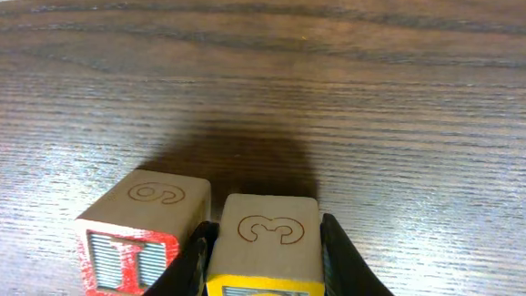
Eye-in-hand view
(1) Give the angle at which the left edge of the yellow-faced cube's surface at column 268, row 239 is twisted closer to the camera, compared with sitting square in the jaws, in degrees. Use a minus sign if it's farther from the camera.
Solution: -1
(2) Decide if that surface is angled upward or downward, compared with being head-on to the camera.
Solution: Up
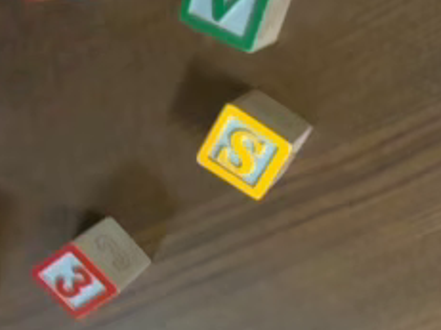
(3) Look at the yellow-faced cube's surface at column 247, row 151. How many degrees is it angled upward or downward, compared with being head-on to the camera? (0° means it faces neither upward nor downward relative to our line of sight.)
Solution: Down by 18 degrees
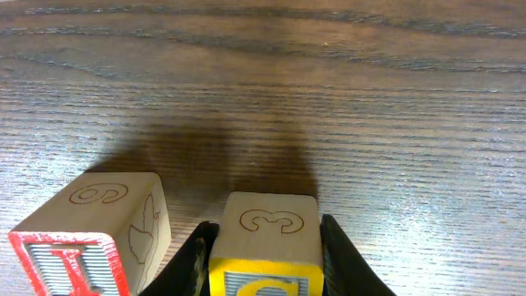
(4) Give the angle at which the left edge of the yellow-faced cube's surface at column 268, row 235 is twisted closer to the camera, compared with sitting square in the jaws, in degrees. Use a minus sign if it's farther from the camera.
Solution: -1
